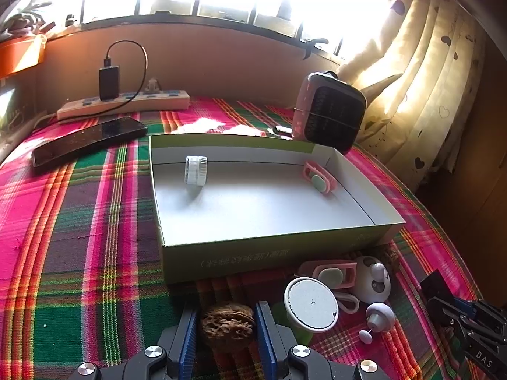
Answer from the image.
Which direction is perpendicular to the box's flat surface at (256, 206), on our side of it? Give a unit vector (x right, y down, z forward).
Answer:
[0.26, -0.79, -0.56]
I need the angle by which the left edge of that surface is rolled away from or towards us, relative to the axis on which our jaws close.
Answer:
9° towards
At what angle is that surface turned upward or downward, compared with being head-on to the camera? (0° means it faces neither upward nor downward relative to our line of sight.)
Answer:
51° up
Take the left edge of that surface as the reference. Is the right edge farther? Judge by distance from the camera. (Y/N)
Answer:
Y
